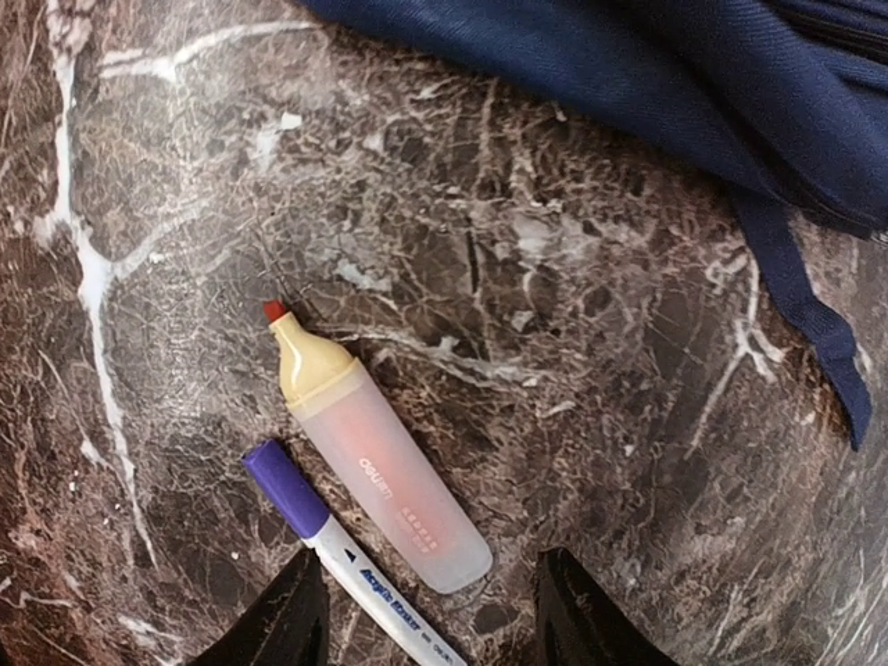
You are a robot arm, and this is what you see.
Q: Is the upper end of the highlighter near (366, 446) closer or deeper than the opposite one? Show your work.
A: Ends: upper (268, 302); lower (472, 584)
Axis, lower to upper (right, down, forward): [-0.52, -0.83, -0.17]
Result: Closer
